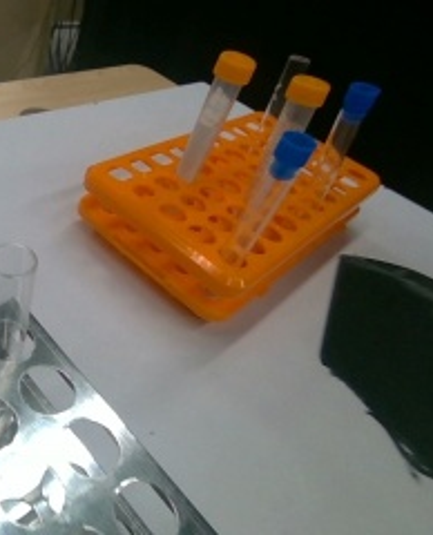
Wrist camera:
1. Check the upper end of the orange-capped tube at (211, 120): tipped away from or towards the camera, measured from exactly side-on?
Towards.
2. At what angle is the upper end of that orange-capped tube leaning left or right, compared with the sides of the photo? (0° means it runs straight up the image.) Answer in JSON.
{"direction": "right", "degrees": 25}
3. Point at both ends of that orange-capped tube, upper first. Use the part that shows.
(242, 53) and (183, 181)
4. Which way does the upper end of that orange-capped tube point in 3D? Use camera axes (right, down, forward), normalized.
[0.40, -0.69, -0.60]
